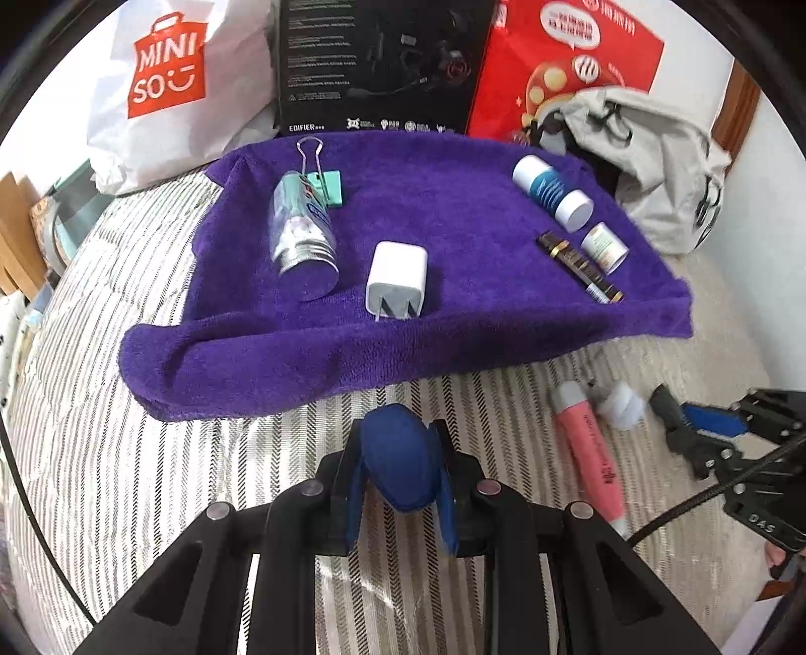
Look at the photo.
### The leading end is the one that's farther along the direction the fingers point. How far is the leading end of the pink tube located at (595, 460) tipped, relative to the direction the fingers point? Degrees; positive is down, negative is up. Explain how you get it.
Ends: upper (561, 384); lower (620, 538)
Axis, lower to upper (right, down, forward): [-0.29, -0.80, 0.53]
Fingers: [-0.03, -0.20, 0.98]
Result: -45

